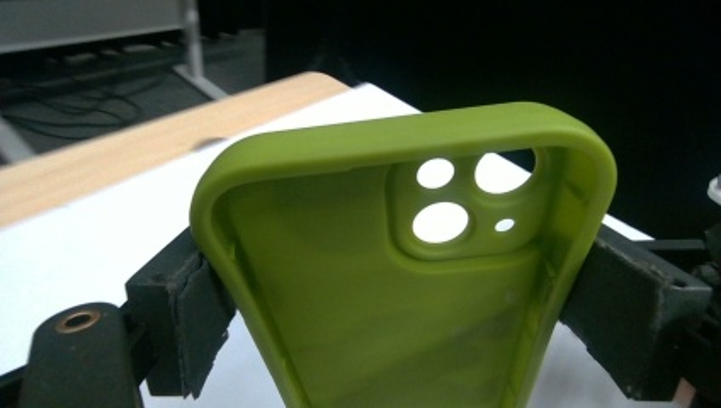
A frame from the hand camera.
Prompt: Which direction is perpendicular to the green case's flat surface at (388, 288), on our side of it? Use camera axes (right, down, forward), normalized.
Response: (0.05, 0.54, -0.84)

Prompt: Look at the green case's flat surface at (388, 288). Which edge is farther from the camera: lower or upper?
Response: The lower edge.

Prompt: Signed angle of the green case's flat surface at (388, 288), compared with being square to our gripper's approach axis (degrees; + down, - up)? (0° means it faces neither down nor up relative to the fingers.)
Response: 15

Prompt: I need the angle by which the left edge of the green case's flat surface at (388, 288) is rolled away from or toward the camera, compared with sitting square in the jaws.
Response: Toward the camera by 3 degrees.

